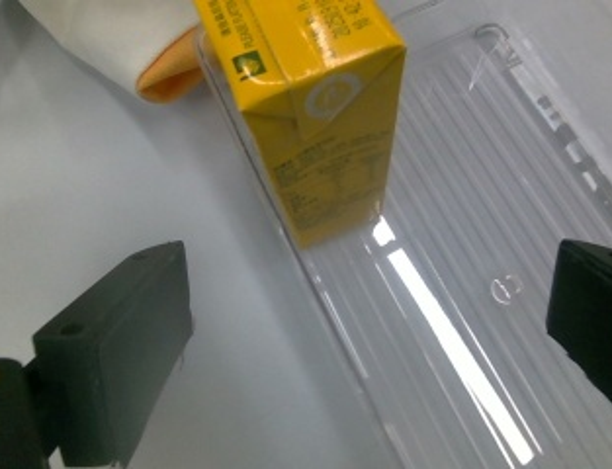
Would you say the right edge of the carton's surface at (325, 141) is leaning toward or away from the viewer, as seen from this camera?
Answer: Away from the viewer
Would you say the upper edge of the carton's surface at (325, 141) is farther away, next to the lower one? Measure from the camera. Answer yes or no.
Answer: No
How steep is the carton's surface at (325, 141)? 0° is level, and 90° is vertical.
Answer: 87 deg
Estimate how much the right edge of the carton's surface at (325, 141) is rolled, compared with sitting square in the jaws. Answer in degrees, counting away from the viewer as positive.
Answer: 23
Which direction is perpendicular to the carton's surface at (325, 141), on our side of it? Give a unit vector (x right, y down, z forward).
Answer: (0.38, 0.87, -0.32)
